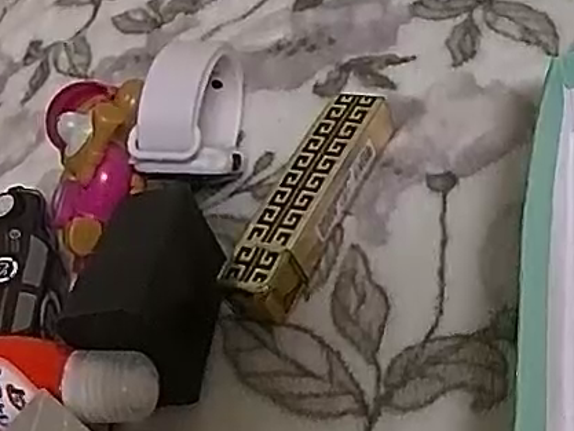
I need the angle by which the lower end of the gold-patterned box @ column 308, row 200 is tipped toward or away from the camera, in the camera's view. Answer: 29 degrees toward
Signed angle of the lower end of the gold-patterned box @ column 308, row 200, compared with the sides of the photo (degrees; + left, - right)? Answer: 30
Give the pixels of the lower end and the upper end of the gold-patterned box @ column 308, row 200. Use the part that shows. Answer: column 246, row 313 and column 376, row 91
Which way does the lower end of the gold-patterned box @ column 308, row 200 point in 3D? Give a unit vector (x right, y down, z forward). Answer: [-0.45, 0.77, -0.45]
